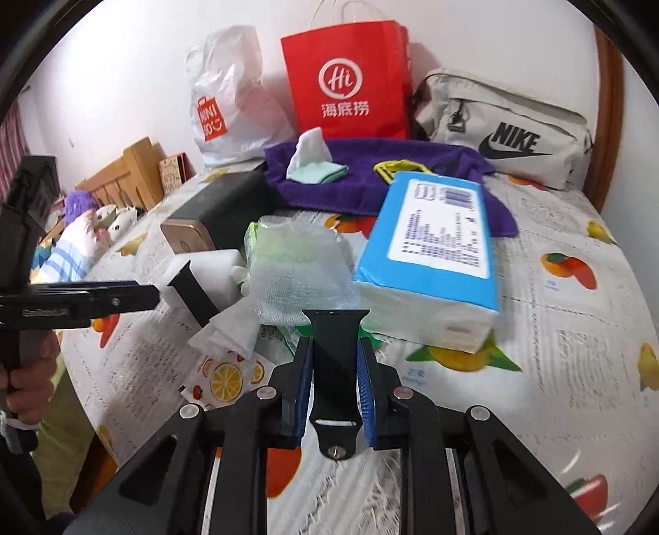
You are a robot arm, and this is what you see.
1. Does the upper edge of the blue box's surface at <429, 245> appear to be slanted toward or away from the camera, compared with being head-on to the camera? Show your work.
Normal (right, down, forward): x=-0.14, y=-0.69, z=-0.71
Result: Away
